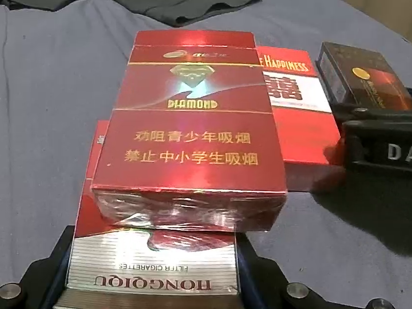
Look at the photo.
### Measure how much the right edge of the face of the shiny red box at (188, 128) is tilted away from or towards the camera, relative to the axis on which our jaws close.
6° towards.

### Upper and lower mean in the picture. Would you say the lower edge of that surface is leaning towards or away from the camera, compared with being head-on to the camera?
Towards.

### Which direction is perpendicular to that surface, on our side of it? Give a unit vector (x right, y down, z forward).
x=0.04, y=-0.67, z=-0.75

